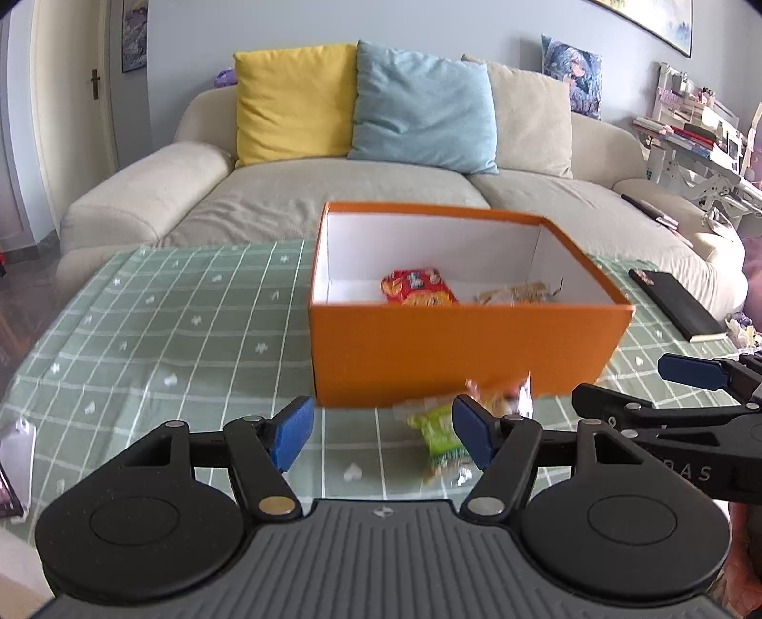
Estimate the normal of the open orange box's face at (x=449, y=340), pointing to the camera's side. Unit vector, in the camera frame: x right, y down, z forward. (0.07, 0.60, -0.80)
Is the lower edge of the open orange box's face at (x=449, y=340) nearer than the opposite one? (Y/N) N
